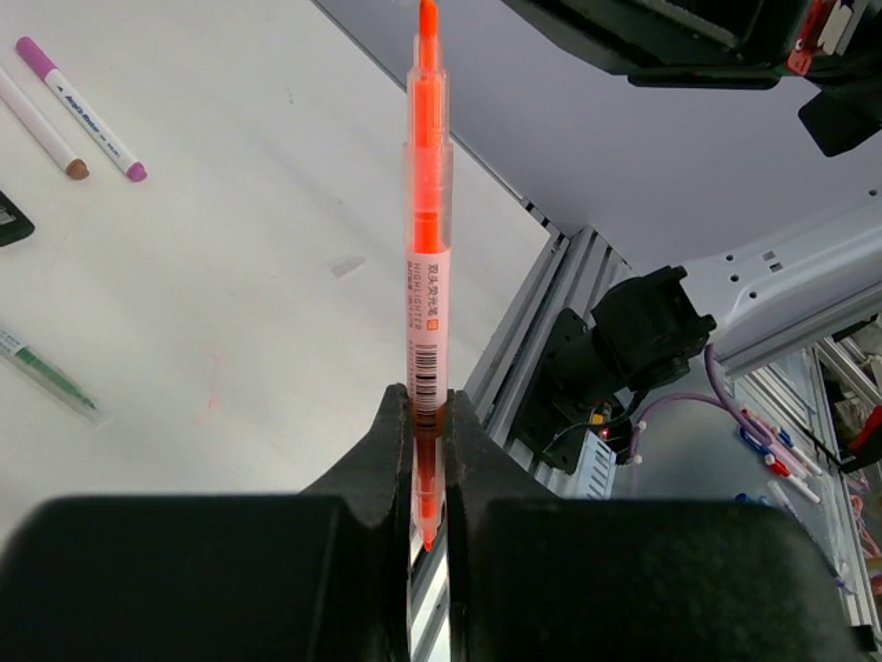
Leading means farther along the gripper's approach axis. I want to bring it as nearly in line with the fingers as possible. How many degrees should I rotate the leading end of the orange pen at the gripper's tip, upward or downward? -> Turn it downward by 64 deg
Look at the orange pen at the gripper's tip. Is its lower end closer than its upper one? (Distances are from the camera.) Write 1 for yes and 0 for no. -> 0
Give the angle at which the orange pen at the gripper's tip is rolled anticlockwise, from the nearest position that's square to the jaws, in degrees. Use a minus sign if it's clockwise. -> -1
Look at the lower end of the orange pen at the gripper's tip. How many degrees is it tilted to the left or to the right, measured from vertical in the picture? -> To the left by 1 deg
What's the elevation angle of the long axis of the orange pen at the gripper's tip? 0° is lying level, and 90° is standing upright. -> 47 deg
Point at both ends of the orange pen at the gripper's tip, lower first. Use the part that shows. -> x=425, y=548 and x=433, y=0
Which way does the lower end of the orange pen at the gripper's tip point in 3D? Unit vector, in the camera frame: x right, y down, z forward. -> [-0.02, 0.92, 0.39]
